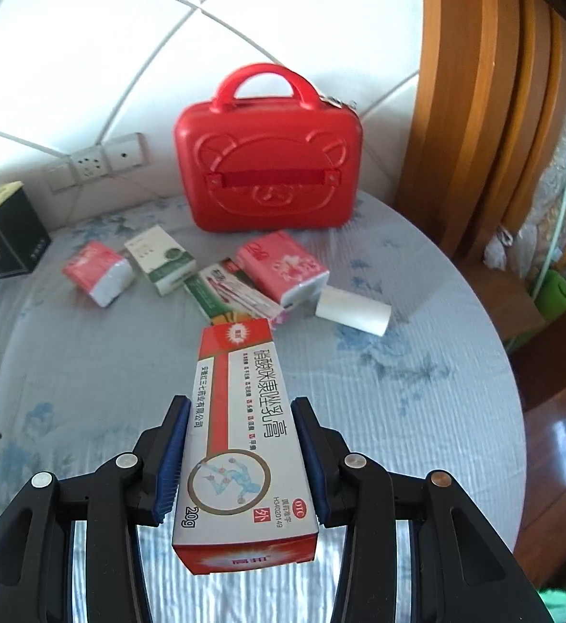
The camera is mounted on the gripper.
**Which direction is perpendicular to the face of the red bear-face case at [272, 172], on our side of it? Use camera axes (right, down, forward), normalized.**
(0.07, 0.77, -0.63)

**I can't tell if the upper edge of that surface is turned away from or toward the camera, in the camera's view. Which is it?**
toward

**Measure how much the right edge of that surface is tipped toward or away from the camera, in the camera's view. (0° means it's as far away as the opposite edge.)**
4 deg away

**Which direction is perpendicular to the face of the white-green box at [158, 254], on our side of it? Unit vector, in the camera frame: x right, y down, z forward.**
(0.03, -0.59, -0.81)

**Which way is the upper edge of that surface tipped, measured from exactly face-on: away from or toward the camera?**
away

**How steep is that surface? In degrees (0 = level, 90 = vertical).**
0 deg

